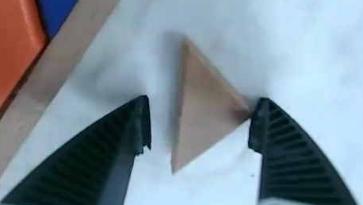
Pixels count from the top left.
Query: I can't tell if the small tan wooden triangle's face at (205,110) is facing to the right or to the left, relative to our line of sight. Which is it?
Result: right
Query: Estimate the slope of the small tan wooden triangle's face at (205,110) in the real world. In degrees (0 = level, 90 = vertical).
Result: 3°
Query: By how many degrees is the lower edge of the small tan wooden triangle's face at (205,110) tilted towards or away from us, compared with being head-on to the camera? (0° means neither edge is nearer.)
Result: away by 29°
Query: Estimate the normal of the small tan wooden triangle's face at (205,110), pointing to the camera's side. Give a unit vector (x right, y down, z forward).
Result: (0.08, 0.47, -0.88)
